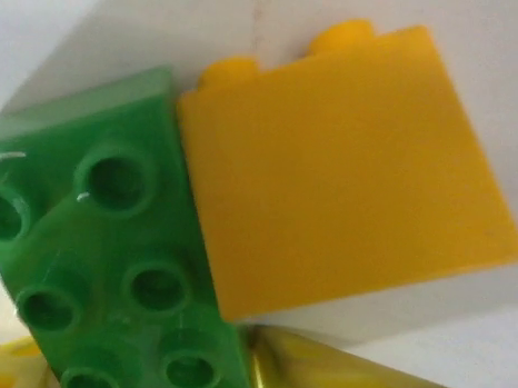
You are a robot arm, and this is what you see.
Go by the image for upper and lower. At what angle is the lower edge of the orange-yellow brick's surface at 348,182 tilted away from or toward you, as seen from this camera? 14° toward.
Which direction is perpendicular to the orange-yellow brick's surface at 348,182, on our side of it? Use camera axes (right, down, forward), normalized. (-0.08, -0.21, -0.97)
